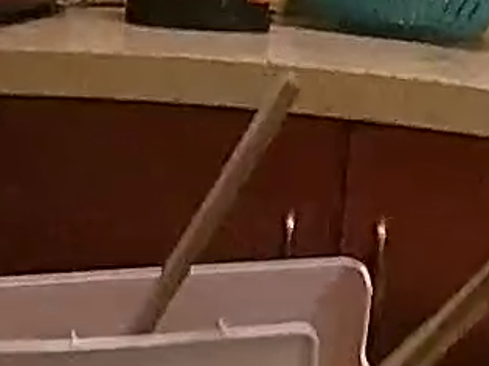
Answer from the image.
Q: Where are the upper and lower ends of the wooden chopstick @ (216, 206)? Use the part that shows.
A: (294, 75) and (136, 337)
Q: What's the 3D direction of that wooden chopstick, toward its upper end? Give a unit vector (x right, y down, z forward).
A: x=0.51, y=-0.83, z=-0.21
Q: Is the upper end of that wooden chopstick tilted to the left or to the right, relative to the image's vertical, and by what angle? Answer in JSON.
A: {"direction": "right", "degrees": 31}
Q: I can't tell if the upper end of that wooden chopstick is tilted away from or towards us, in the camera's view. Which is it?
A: towards
